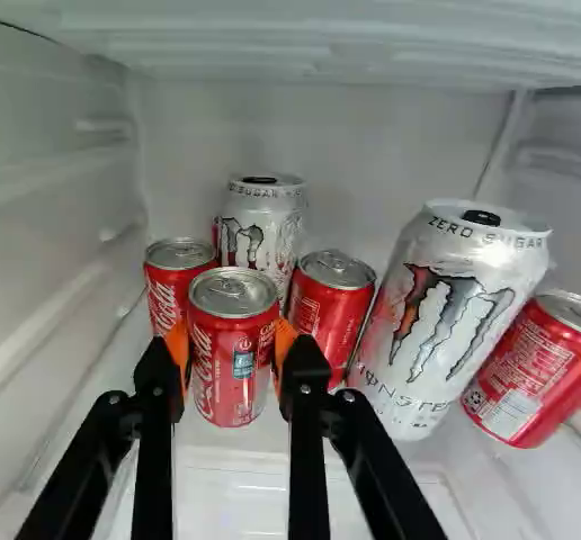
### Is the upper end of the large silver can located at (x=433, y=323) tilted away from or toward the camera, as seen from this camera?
toward the camera

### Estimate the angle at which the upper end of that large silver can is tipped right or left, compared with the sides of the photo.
27 degrees right

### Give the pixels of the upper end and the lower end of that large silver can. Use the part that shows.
(x=492, y=204) and (x=379, y=429)

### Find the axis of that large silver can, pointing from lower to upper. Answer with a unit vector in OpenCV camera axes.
x=0.17, y=-0.91, z=-0.38

